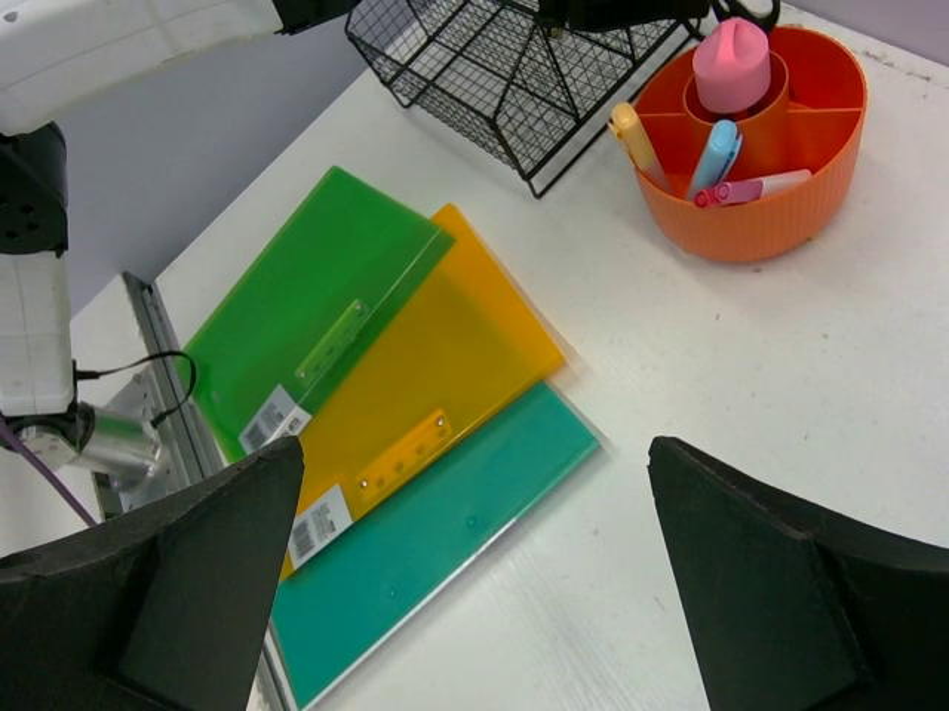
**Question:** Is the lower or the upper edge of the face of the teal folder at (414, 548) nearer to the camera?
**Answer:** lower

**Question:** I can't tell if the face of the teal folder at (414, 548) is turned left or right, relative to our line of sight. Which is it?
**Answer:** left

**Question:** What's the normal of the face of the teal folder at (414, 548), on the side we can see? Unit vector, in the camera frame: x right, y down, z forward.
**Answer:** x=-0.45, y=-0.40, z=-0.80

